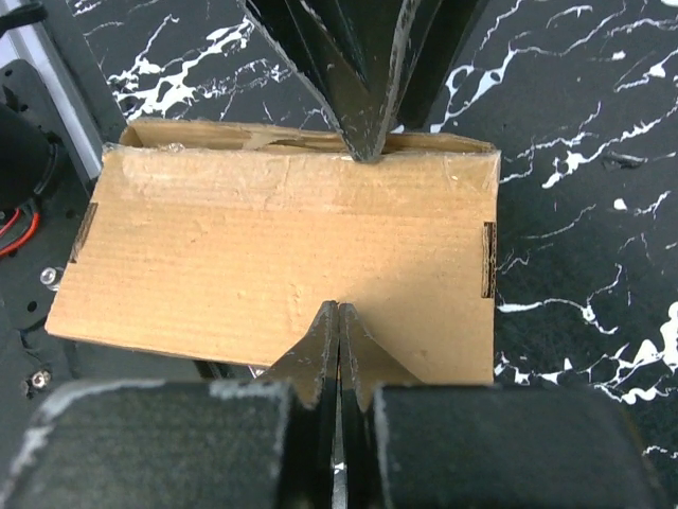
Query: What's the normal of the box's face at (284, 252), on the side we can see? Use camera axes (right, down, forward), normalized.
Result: (-0.20, -0.33, -0.92)
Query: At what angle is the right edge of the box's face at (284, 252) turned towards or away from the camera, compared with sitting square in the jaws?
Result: 11° towards.
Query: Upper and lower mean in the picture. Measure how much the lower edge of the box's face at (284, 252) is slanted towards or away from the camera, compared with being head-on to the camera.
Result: 21° towards.
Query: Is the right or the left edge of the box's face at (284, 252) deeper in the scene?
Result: Left.
